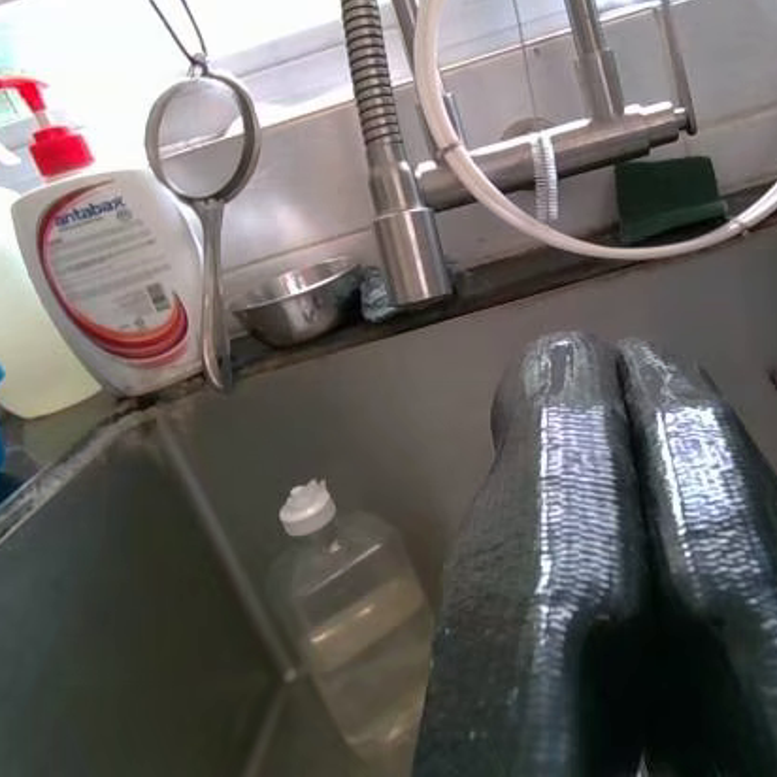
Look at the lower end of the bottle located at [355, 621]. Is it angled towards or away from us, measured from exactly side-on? Away
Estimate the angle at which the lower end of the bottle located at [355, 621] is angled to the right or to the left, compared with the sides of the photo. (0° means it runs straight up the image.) Right by 19°
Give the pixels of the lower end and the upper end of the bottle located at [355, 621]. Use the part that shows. [406, 774] and [308, 482]
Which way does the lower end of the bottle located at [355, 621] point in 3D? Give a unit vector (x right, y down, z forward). [0.27, 0.93, 0.25]
